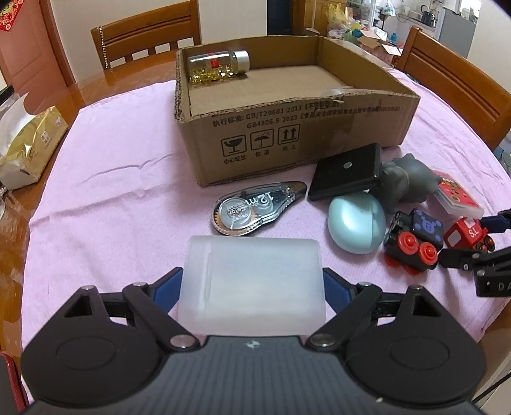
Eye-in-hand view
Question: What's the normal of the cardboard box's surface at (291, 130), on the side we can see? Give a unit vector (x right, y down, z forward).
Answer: x=0.28, y=0.78, z=-0.56

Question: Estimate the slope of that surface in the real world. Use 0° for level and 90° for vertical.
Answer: 90°.

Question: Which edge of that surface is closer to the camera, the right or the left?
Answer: The left edge.

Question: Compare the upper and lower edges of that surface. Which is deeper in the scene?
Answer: The lower edge.

